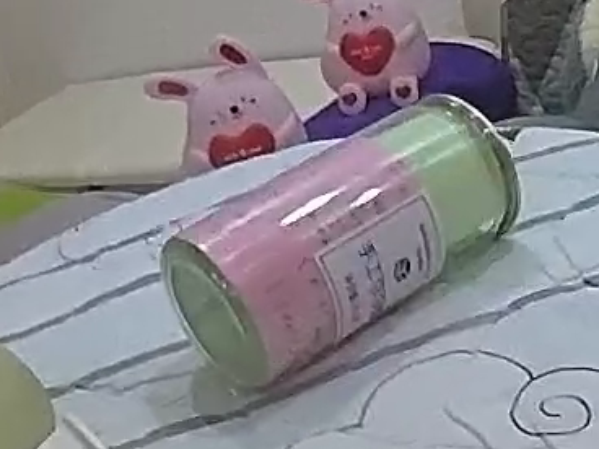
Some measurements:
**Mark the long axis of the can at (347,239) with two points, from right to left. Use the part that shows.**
(506,143) and (191,340)

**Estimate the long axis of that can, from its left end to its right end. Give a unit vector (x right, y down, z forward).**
x=0.78, y=-0.47, z=0.42

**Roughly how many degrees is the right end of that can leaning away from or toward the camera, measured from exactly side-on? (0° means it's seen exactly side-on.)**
28° away.

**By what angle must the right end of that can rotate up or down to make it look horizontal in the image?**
Turn it 32° down.

